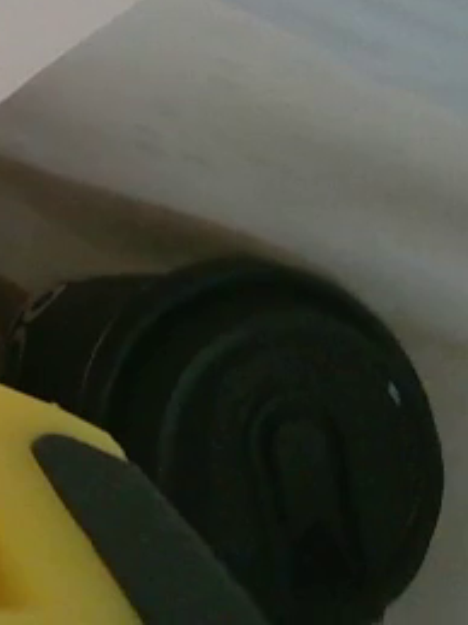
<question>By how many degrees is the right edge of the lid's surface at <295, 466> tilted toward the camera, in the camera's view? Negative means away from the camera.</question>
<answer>-37</answer>
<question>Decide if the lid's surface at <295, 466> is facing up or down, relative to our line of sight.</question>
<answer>Down</answer>
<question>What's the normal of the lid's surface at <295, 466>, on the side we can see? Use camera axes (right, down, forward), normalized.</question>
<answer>x=0.56, y=0.11, z=-0.82</answer>
